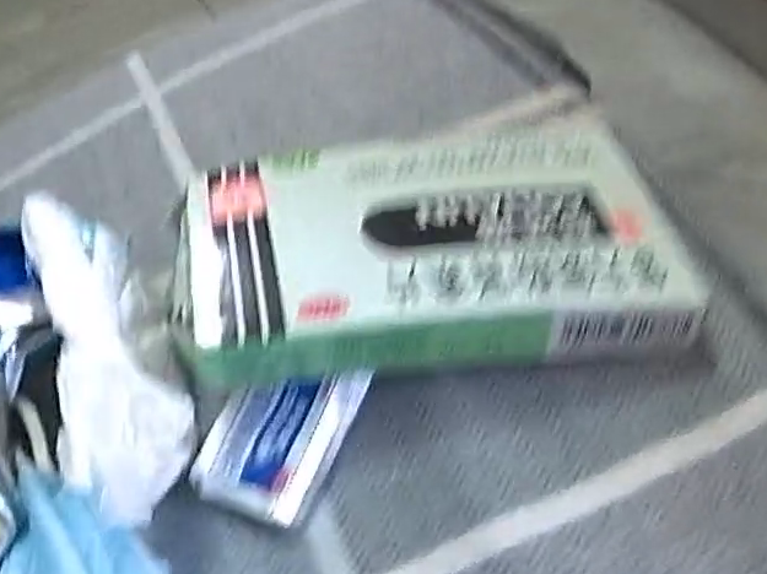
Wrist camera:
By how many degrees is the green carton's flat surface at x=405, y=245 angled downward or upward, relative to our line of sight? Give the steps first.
Normal (right, down, forward): (-0.05, -0.71, -0.70)
Result: Upward by 49 deg.
